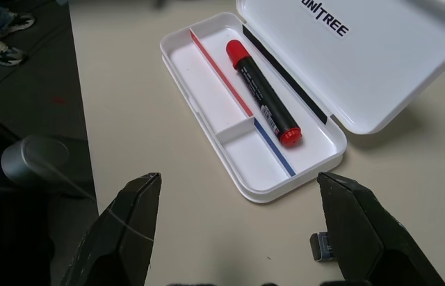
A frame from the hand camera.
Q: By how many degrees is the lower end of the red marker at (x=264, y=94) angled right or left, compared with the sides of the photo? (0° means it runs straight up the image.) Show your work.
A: Ends: lower (x=296, y=144); upper (x=230, y=41)
Result: right by 33 deg
